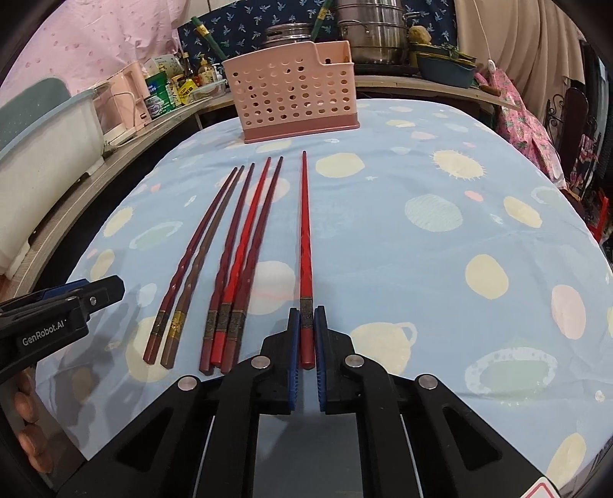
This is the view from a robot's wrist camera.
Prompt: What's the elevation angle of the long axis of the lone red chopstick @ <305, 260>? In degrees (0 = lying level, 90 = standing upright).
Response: 2°

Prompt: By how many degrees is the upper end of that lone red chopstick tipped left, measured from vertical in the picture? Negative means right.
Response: 1

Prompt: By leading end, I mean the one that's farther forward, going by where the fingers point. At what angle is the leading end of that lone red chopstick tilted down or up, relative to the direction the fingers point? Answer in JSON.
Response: {"direction": "up", "degrees": 32}

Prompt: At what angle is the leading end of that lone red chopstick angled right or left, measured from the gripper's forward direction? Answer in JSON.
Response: {"direction": "left", "degrees": 1}

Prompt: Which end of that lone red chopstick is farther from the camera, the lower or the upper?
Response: upper

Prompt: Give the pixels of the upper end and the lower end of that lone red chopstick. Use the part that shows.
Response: <304, 151> and <308, 369>

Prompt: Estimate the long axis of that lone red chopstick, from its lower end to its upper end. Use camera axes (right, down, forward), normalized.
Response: x=-0.01, y=-0.71, z=0.71

